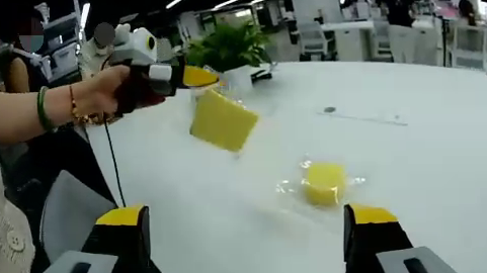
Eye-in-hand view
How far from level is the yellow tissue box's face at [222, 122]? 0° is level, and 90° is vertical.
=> 64 degrees.
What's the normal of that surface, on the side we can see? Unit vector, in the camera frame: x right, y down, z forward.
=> x=0.00, y=0.04, z=-1.00
